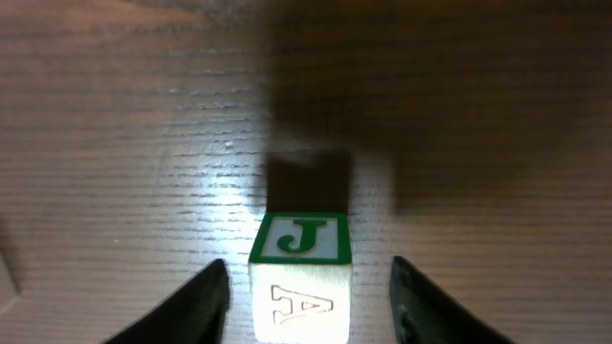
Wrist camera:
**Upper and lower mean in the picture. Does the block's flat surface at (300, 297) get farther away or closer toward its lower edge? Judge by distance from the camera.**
farther away

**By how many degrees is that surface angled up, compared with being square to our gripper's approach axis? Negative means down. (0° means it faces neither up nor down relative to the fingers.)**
9

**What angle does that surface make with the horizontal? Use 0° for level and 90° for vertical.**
6 deg

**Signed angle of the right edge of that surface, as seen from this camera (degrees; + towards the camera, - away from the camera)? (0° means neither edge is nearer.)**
5

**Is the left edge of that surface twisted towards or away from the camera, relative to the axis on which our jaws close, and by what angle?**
3 deg away

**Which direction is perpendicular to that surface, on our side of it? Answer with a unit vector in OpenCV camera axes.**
(-0.05, 0.28, -0.96)

